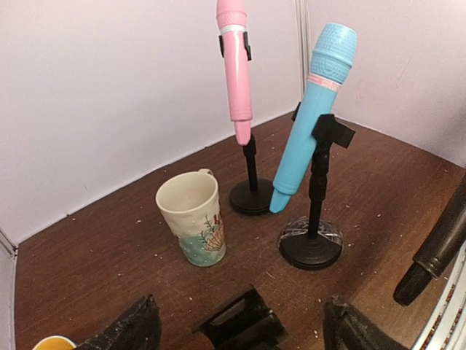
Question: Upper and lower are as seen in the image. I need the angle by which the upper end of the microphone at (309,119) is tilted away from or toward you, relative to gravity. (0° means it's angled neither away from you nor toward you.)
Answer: away by 11 deg

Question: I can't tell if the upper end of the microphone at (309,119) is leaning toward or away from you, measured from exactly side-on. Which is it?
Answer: toward

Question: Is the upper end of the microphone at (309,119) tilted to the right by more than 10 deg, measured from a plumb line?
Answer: yes

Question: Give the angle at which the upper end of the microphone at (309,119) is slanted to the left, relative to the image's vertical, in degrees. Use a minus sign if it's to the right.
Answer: -21

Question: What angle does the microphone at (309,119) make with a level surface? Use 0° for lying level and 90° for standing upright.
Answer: 67 deg

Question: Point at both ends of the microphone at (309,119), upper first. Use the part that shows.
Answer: (342,24) and (272,212)

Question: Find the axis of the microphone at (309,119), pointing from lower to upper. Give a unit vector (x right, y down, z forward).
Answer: [0.25, -0.85, -0.47]

